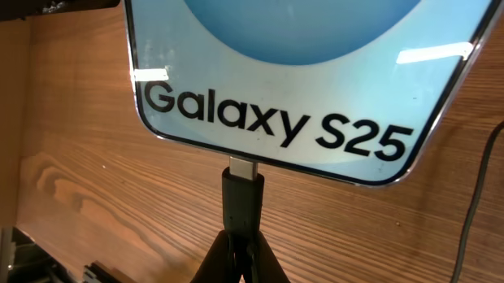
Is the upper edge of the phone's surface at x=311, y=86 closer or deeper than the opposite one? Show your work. Normal (right, down, forward): [-0.23, 0.40, -0.89]
Result: closer
